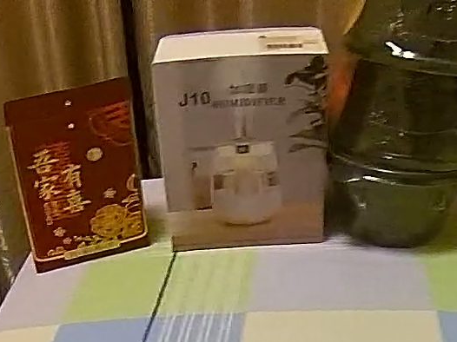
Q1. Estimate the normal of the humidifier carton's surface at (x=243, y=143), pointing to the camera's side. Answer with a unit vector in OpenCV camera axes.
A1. (0.00, 0.37, -0.93)

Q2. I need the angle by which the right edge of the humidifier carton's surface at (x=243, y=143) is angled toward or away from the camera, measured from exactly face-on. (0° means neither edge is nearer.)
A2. 1° away

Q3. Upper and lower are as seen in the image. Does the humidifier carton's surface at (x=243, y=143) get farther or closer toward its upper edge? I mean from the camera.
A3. closer

